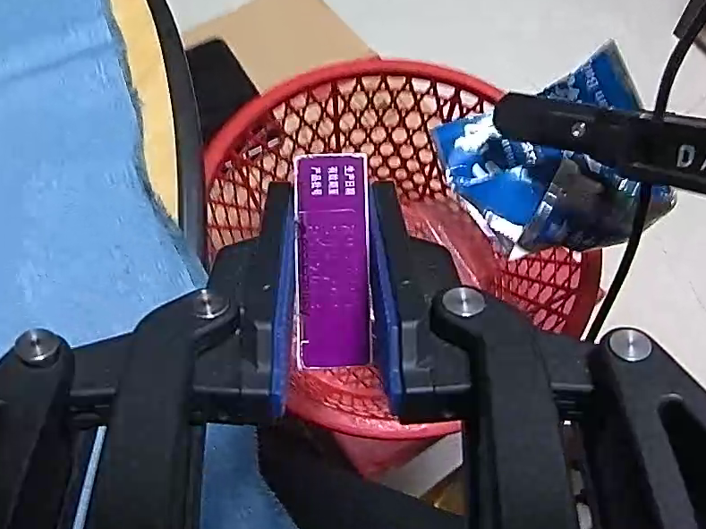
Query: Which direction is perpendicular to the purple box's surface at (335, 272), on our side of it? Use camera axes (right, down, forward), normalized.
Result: (-0.06, 0.06, -1.00)
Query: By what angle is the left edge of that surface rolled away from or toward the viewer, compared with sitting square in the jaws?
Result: 7° away
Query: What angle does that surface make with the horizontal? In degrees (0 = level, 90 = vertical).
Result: 23°
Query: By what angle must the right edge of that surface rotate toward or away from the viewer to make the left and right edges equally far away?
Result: turn it 5° away from the viewer
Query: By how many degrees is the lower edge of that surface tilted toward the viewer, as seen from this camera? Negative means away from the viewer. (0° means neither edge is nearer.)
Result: -4
